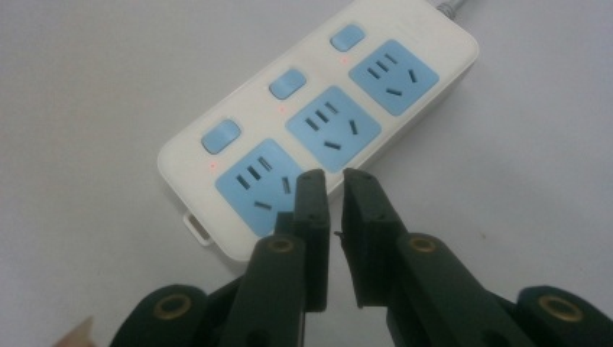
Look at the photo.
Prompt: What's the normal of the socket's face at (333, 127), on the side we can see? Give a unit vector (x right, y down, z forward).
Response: x=-0.01, y=-0.31, z=-0.95

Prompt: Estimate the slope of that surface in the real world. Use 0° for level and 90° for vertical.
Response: 0°

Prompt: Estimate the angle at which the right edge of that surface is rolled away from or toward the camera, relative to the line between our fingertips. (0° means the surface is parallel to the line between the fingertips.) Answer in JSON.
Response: {"direction": "toward", "degrees": 1}

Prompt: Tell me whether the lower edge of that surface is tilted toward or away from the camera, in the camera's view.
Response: toward

